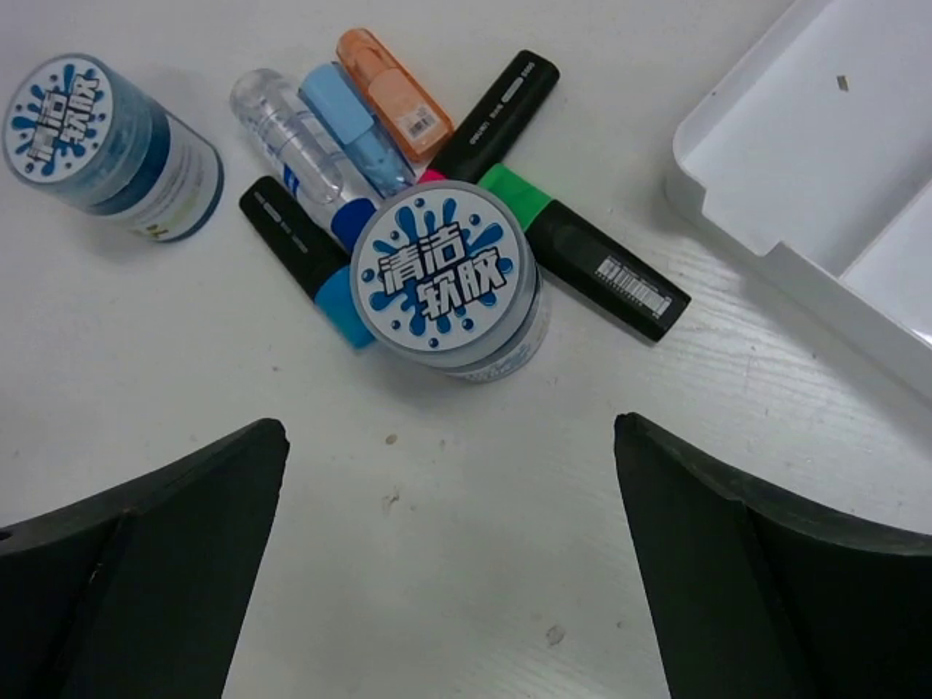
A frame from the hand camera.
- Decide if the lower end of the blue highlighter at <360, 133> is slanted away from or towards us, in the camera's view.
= Towards
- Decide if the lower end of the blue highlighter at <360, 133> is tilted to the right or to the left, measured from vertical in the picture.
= Right
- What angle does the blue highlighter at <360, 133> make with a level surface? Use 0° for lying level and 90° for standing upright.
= 4°
